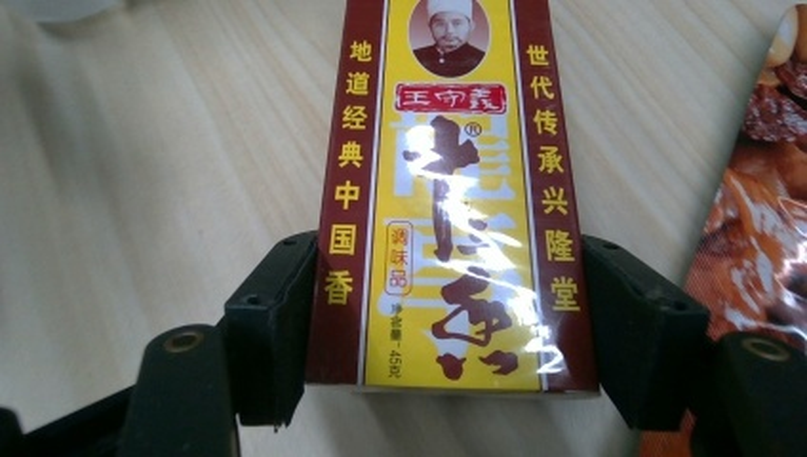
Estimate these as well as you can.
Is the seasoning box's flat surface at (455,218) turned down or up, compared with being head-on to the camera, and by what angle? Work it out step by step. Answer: Normal (right, down, forward): [-0.06, -0.34, -0.94]
Result: Up by 21 deg.
